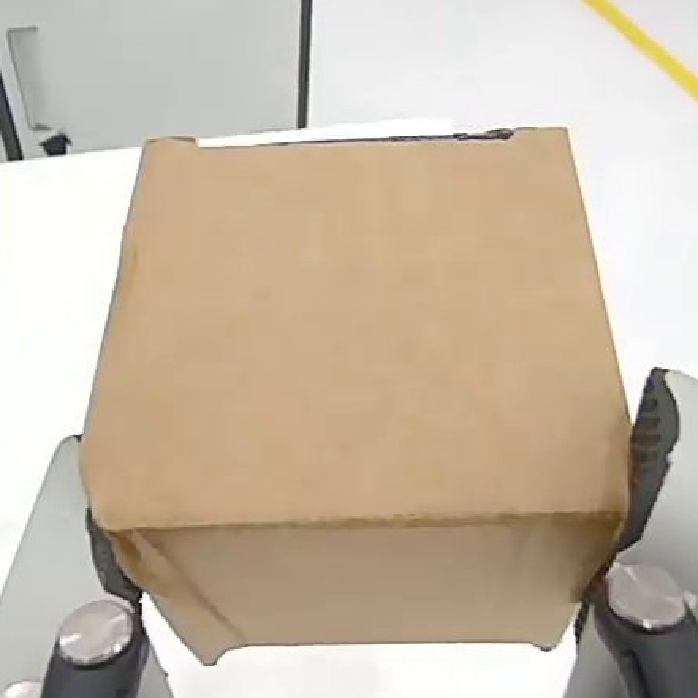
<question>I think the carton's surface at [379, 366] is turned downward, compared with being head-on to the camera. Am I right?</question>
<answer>nope</answer>
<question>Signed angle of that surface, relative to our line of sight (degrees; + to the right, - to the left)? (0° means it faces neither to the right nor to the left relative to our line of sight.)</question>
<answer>-4</answer>
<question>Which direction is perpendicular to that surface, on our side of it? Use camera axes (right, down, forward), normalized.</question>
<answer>x=-0.10, y=-0.53, z=-0.84</answer>
